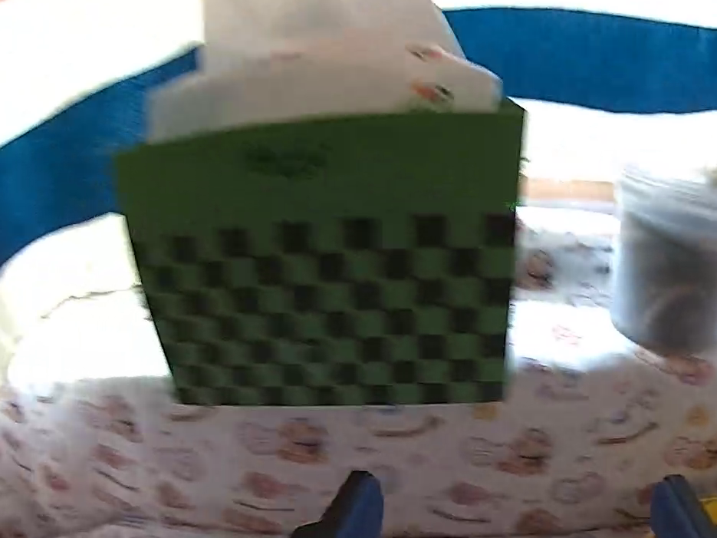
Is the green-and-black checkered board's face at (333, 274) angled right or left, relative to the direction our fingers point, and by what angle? 8 degrees right
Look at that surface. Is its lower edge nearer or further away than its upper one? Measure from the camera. Further away
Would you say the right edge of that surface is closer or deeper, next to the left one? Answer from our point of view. Closer
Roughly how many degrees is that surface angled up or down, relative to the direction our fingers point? 21 degrees down
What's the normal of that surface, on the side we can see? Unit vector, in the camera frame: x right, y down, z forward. (-0.15, 0.42, -0.89)
